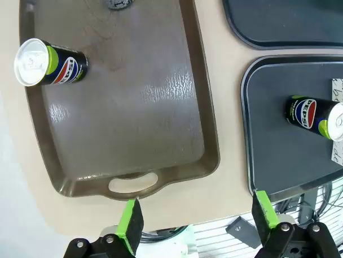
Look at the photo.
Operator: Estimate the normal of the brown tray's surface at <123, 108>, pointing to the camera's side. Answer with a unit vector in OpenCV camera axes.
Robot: [0.02, 0.22, -0.98]
